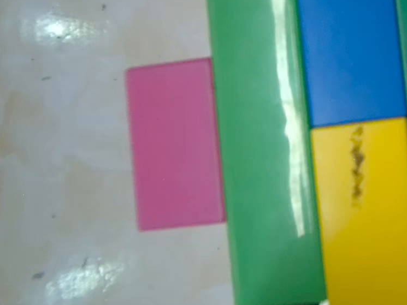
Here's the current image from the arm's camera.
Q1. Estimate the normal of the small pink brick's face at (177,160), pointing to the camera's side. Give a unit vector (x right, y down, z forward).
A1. [-0.62, 0.14, -0.78]

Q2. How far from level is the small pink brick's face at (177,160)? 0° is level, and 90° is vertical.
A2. 1°.

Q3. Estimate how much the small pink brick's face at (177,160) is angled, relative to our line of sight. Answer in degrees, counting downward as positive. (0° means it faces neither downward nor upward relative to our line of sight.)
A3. 11

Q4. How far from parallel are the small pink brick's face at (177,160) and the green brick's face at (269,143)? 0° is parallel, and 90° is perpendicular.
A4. 1°.

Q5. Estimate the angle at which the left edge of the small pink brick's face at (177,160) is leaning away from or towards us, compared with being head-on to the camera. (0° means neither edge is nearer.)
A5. Away by 41°.

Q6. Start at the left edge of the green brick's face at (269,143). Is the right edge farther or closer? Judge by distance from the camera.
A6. Closer.

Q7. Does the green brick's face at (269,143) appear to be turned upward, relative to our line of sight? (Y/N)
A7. N

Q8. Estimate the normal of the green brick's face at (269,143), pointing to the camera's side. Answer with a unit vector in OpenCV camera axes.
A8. [-0.61, 0.13, -0.79]

